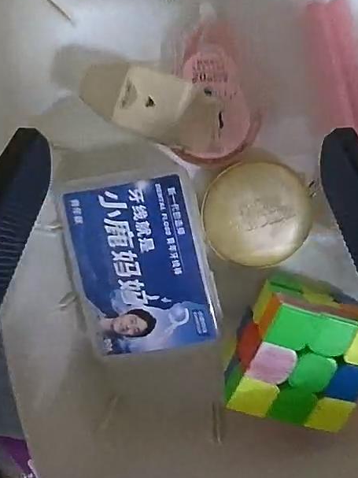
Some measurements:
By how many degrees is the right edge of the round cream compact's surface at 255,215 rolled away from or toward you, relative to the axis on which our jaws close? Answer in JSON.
{"direction": "toward", "degrees": 3}
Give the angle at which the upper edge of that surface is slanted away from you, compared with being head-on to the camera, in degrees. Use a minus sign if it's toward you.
-7
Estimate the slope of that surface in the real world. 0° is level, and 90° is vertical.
1 degree
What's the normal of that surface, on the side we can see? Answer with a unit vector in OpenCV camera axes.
x=-0.05, y=0.16, z=-0.99
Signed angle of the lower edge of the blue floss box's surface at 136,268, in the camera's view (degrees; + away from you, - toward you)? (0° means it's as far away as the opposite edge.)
14
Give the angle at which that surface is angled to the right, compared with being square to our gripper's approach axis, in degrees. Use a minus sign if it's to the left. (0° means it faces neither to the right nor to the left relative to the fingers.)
-3
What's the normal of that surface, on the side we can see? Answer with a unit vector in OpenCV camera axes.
x=-0.04, y=0.18, z=-0.98
